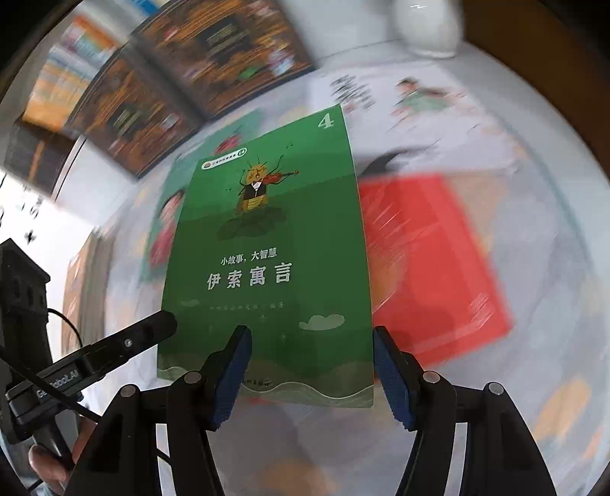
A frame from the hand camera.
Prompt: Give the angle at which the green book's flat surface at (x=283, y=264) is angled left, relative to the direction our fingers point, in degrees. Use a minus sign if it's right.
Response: 24

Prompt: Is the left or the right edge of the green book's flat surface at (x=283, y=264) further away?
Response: The left edge.

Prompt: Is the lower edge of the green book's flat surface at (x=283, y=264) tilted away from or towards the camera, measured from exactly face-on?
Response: Towards the camera.

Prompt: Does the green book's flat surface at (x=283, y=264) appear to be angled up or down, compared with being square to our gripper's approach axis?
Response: Up.

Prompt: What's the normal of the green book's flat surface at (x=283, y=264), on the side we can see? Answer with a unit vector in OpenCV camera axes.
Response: x=-0.36, y=-0.38, z=-0.85

